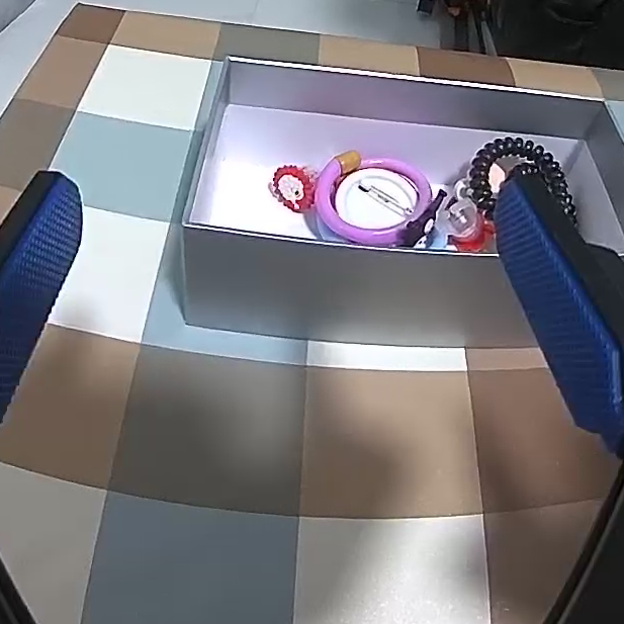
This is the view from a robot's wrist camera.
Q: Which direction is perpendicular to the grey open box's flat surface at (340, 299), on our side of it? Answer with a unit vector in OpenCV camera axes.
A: [-0.04, 0.84, -0.54]
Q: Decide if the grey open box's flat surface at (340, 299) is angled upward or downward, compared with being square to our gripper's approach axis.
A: Down
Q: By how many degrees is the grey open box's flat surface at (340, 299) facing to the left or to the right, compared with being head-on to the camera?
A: 1 deg left
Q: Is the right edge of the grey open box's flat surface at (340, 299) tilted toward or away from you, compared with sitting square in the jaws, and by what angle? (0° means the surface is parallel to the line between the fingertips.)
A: 5 deg toward
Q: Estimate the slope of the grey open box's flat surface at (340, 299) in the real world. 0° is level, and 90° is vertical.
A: 89 deg
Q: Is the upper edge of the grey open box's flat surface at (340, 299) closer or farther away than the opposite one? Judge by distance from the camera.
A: Closer
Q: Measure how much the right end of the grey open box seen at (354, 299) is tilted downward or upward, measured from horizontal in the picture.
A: 5 deg down
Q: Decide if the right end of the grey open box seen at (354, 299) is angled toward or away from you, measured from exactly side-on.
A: Away
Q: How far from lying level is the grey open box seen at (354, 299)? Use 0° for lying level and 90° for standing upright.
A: 1 deg
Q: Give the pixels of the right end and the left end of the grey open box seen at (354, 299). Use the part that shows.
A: (536, 307) and (172, 274)
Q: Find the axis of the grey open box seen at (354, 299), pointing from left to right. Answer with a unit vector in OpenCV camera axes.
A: [0.99, 0.12, 0.10]
